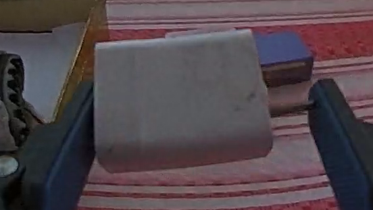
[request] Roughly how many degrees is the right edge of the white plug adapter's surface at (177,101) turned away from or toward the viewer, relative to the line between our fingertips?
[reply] 0°
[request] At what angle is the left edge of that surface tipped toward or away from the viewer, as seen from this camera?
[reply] 3° away
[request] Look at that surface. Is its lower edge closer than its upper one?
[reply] Yes
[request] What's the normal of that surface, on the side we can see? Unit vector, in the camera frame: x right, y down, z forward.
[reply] (-0.03, -0.33, -0.94)
